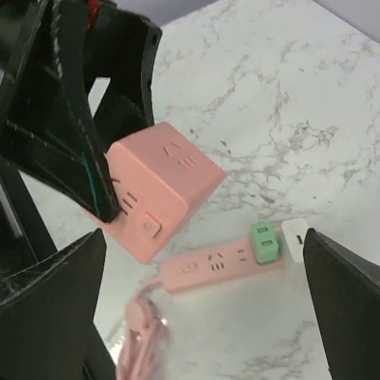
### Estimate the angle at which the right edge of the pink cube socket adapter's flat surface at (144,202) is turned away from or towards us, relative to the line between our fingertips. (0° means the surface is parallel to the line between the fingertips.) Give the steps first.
Normal (right, down, forward): (-0.39, 0.34, -0.86)
Line between the fingertips: (1.00, -0.01, -0.05)
Result: 21 degrees towards us

